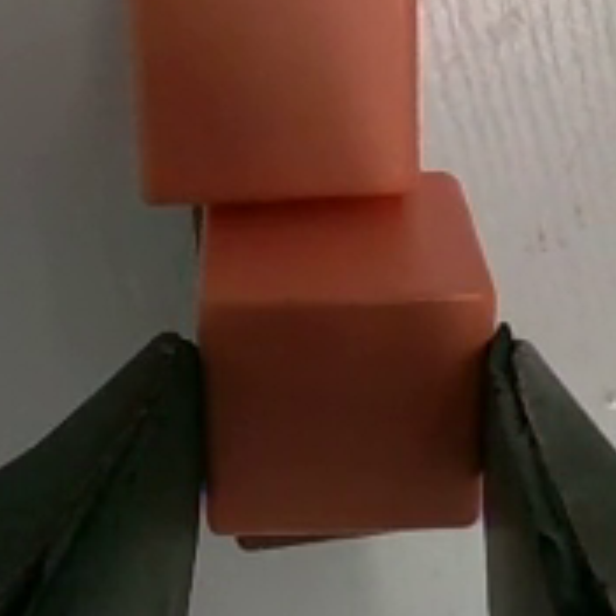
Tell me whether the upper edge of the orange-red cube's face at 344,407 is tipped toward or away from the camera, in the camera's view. toward the camera
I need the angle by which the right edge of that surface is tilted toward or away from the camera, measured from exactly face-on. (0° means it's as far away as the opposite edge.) 6 degrees away from the camera
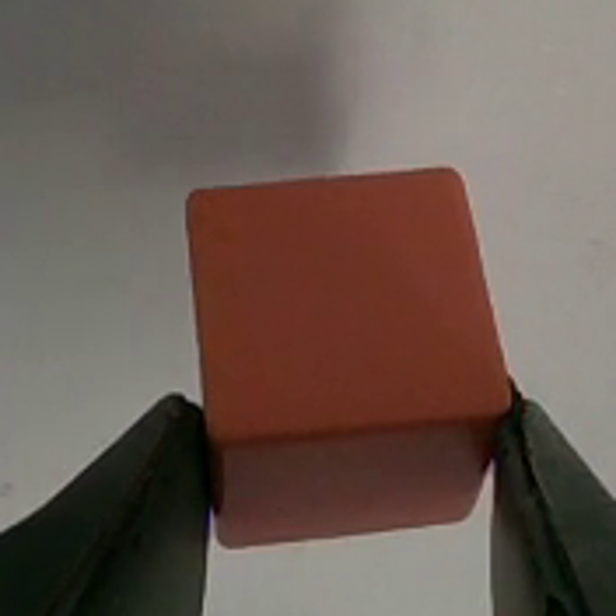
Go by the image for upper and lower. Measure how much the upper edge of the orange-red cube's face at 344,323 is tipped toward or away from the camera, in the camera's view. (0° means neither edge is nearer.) 28 degrees away from the camera
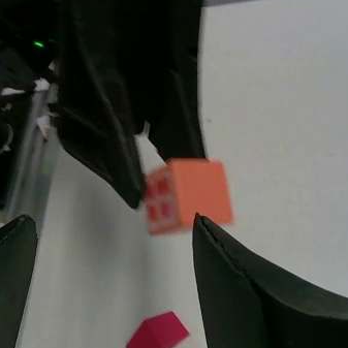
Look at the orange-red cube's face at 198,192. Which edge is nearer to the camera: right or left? the left edge
